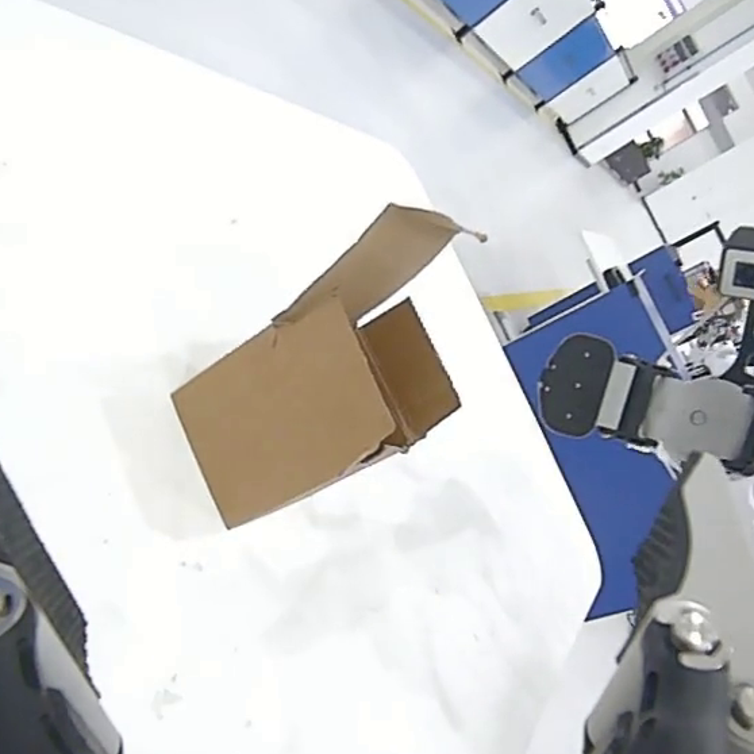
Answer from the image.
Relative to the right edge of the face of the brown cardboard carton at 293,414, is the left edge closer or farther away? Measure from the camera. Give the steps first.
Normal (right, down, forward): (-0.38, 0.00, -0.92)
Result: farther away
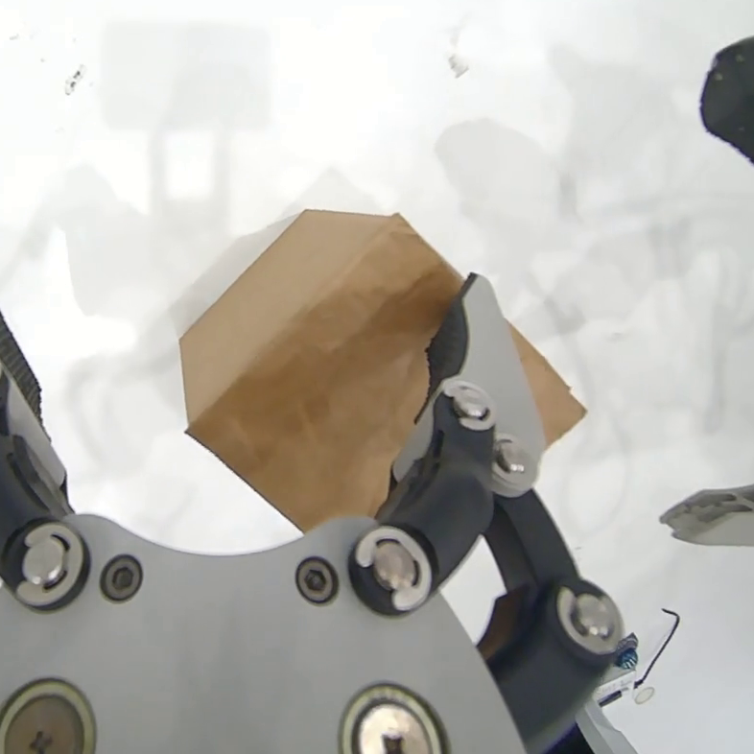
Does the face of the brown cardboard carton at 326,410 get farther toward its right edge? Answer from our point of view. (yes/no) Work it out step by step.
Normal (right, down, forward): (0.40, 0.33, -0.86)
Result: yes
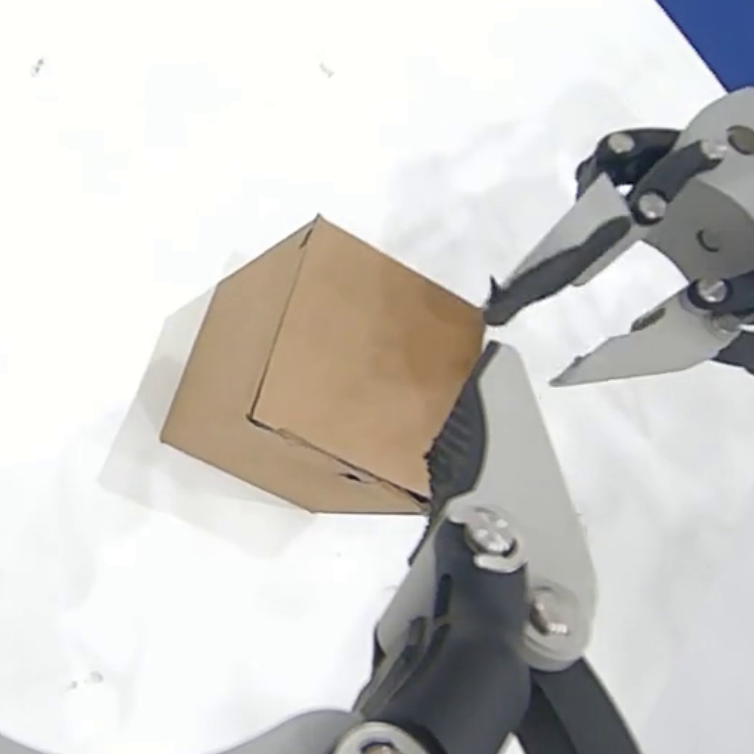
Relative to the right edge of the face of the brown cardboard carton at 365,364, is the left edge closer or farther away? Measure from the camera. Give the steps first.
Normal (right, down, forward): (0.58, -0.17, -0.79)
Result: closer
